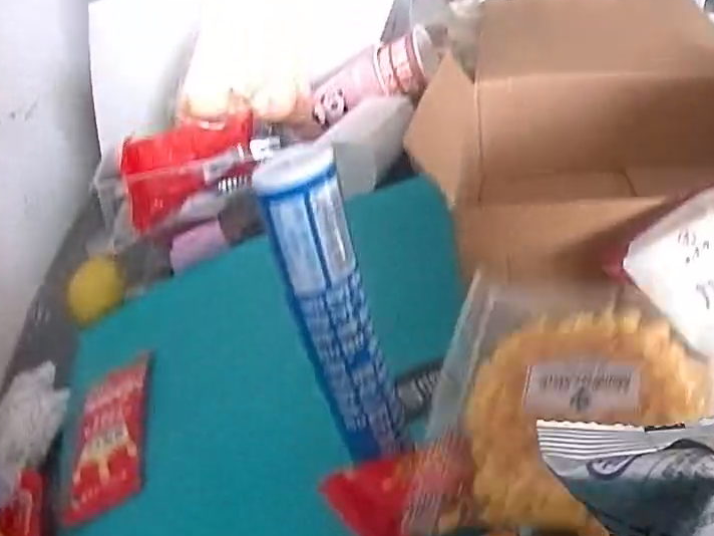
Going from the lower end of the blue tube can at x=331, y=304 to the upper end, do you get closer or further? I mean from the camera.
closer
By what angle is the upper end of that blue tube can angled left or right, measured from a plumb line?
right by 1°
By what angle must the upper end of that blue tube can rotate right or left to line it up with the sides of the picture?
turn it right by 16°
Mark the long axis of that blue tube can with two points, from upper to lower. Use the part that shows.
x=294, y=148 and x=384, y=457
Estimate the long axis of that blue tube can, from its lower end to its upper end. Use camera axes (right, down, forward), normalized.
[-0.25, -0.86, -0.45]
